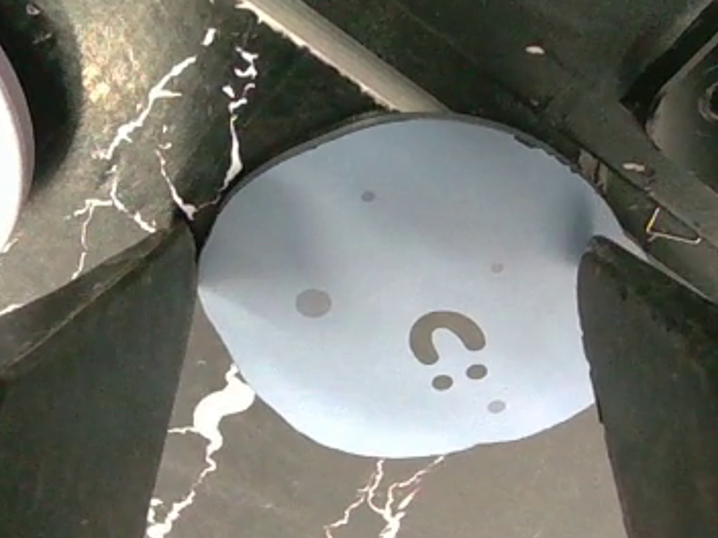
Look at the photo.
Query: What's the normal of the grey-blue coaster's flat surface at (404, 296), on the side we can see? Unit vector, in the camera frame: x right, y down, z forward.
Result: [-0.04, 0.59, -0.81]
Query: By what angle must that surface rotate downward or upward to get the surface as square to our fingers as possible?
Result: turn it 22° down
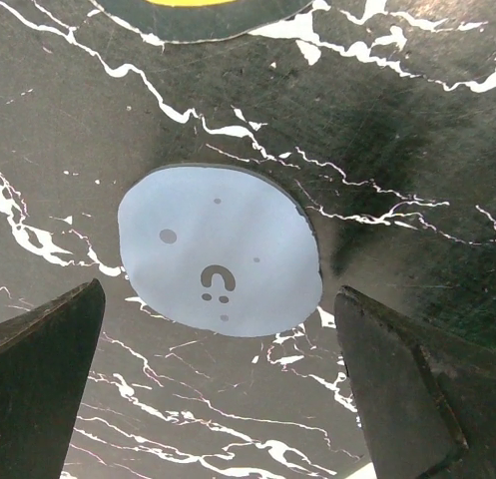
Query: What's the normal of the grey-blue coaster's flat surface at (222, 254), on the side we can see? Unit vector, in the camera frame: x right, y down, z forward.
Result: [-0.09, 0.60, -0.79]
